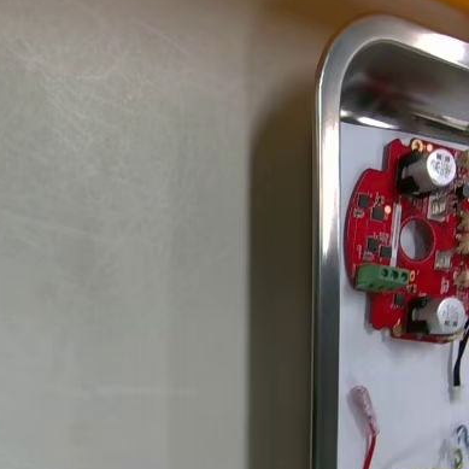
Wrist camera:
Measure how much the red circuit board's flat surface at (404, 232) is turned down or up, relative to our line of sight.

Up by 9 deg

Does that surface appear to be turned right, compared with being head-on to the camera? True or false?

True

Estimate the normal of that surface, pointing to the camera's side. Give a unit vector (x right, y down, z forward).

(0.52, -0.13, -0.84)

